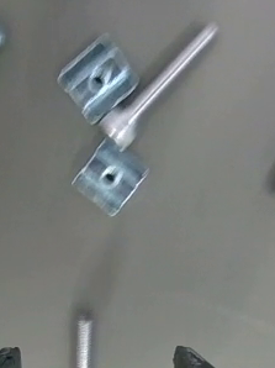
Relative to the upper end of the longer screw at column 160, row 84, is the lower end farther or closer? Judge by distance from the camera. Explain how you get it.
Ends: lower column 109, row 137; upper column 216, row 25
Axis, upper to lower (right, down, forward): x=-0.70, y=0.71, z=-0.10
Result: Closer.
